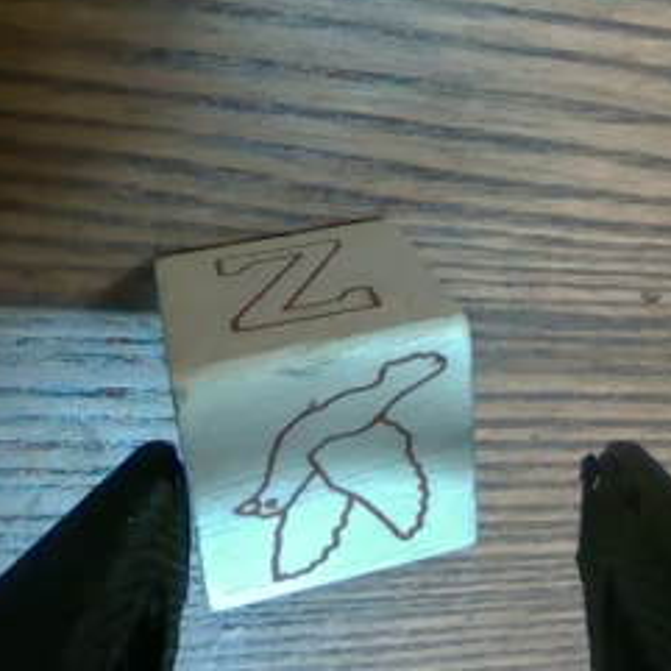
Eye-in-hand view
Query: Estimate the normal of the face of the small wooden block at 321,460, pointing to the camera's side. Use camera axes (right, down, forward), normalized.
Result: x=0.23, y=0.42, z=-0.88
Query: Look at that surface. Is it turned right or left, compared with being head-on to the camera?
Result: Right
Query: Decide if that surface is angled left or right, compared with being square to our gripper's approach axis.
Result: Right
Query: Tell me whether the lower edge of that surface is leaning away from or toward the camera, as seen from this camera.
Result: Away
